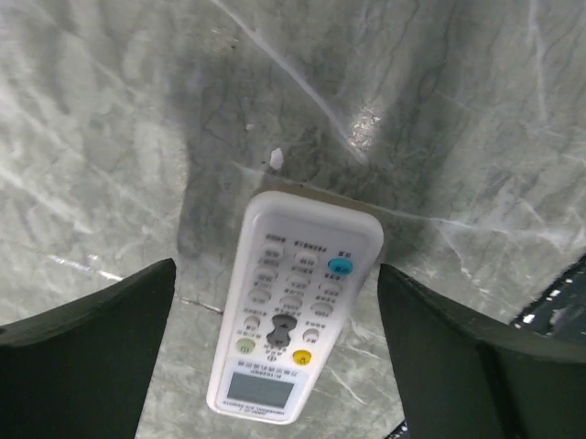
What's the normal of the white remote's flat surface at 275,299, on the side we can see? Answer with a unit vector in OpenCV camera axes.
[-0.03, 0.53, -0.85]

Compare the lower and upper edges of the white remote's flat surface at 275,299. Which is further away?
Lower.

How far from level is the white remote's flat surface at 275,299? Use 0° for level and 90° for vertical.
1°.

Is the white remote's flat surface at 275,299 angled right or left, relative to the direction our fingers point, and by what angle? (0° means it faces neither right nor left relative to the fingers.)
2° left.

